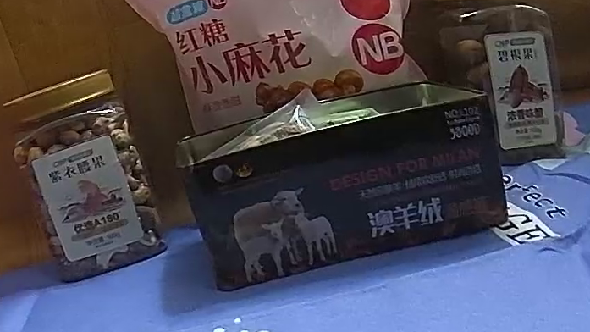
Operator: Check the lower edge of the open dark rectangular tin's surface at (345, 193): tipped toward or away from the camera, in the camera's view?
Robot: Away
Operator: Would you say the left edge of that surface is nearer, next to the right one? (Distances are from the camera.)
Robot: Yes
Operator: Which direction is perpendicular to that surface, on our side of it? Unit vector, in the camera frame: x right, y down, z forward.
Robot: x=0.17, y=0.18, z=-0.97
